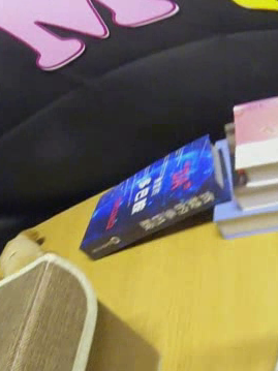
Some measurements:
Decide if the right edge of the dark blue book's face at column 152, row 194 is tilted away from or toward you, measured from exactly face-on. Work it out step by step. Normal (right, down, forward): [-0.66, -0.68, -0.33]
Result: Toward
